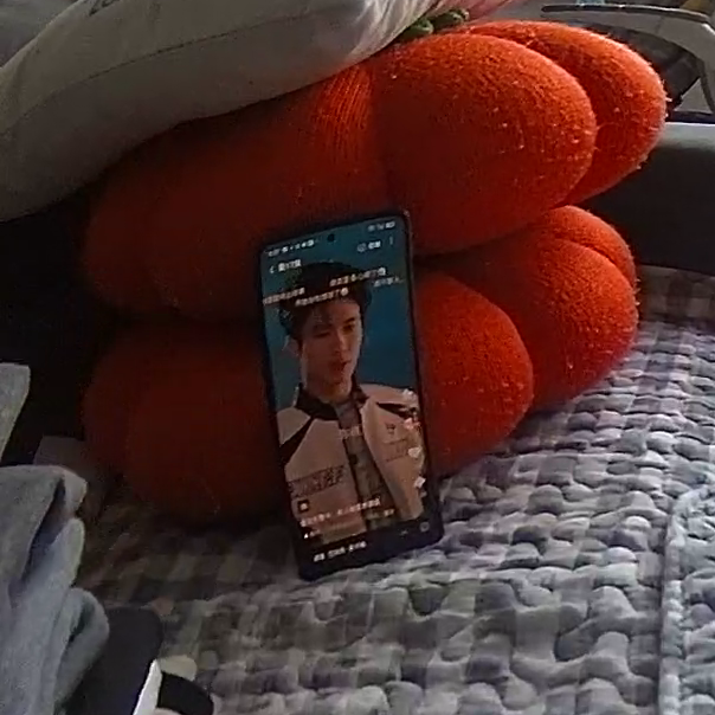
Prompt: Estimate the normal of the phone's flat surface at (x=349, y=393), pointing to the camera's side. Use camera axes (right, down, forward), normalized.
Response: (-0.03, 0.01, -1.00)

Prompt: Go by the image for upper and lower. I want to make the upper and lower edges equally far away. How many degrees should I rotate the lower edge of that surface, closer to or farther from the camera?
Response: Turn it closer to the camera by 3 degrees.

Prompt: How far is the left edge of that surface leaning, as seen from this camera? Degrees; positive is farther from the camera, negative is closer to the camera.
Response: 2

